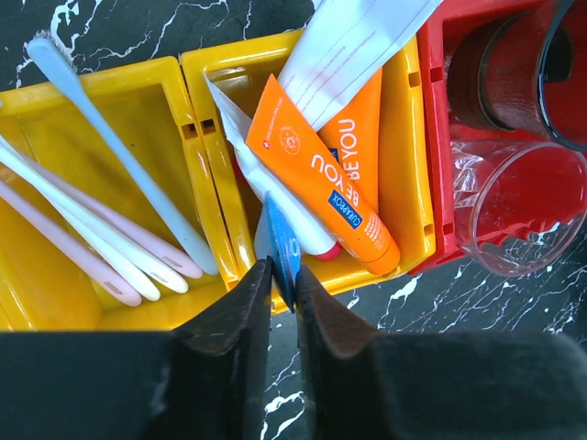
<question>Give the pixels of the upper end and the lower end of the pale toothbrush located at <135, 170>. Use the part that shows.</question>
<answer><32, 38> and <216, 273></answer>
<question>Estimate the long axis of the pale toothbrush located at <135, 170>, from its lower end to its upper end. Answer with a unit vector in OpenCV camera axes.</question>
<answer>(-0.23, -0.61, -0.76)</answer>
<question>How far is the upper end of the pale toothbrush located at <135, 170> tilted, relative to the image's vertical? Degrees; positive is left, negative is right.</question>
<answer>38</answer>
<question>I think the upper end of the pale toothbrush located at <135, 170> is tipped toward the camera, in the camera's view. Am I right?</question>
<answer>yes</answer>
